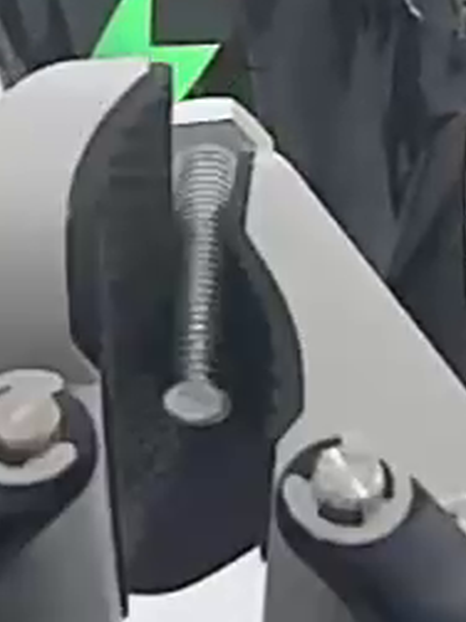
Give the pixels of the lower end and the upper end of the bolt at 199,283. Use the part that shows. 193,427 and 205,142
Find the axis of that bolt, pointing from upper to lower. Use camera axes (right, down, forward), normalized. x=-0.04, y=1.00, z=-0.07
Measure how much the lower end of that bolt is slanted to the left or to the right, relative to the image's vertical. Left by 3 degrees.
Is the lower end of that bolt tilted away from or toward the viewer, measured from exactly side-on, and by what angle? Toward by 5 degrees.
